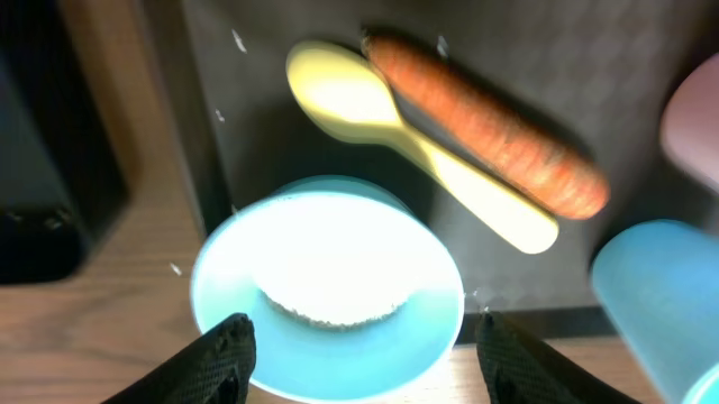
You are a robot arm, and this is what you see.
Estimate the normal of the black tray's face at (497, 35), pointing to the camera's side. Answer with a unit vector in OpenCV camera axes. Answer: (-0.01, 0.43, -0.90)
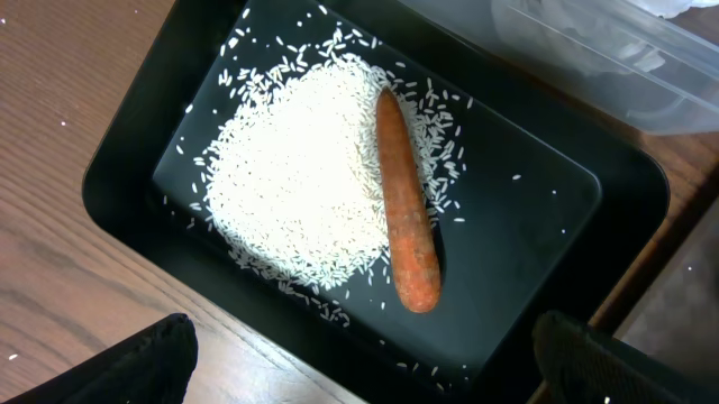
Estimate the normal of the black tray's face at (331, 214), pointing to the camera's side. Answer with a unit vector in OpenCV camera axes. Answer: (-0.09, 0.07, -0.99)
